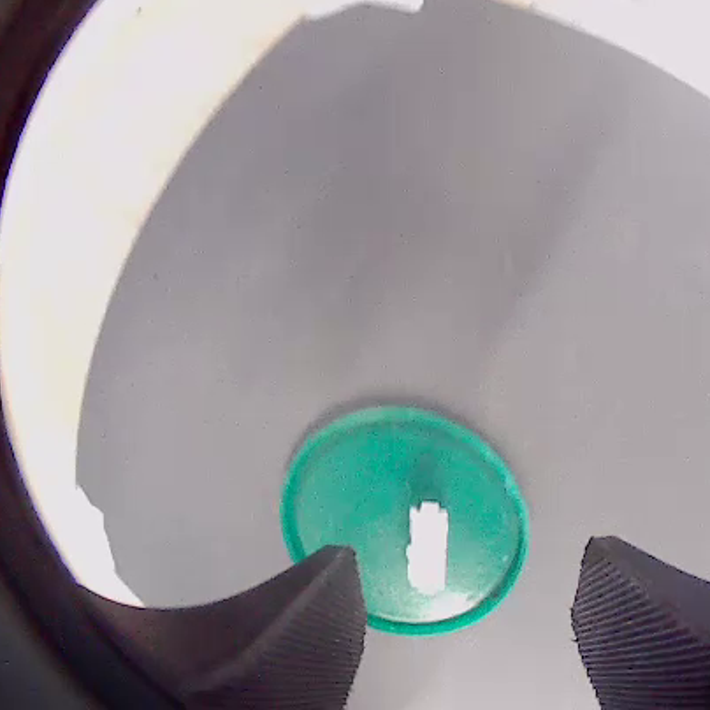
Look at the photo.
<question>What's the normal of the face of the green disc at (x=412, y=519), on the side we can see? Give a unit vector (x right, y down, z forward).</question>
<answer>[-0.16, -0.17, -0.97]</answer>
